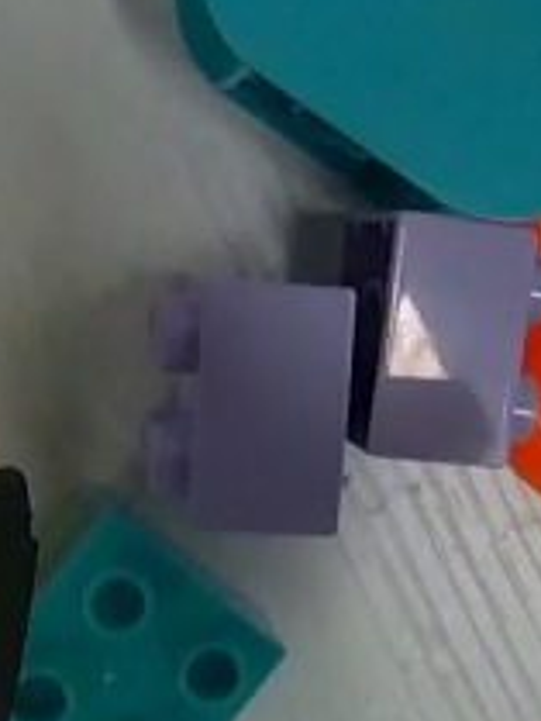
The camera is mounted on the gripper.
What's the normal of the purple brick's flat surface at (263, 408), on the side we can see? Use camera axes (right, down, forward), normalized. [0.08, 0.13, -0.99]
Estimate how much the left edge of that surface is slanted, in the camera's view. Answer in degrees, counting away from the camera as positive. -4
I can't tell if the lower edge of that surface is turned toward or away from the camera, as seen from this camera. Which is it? away from the camera
